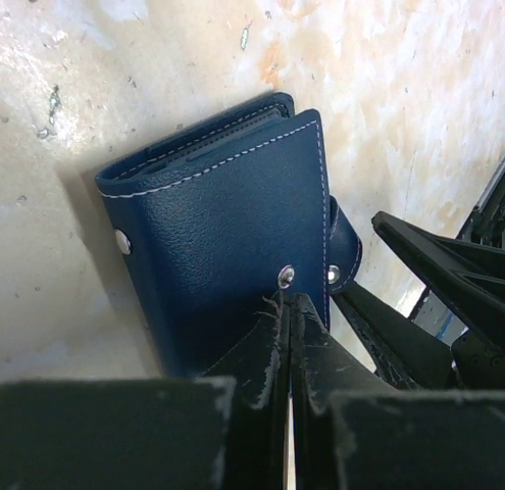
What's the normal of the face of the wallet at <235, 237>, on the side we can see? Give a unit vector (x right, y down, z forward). (0.66, 0.31, -0.68)
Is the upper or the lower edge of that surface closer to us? The upper edge
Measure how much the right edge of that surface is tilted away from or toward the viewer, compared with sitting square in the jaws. Away from the viewer by 46°
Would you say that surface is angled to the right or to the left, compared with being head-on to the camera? To the right
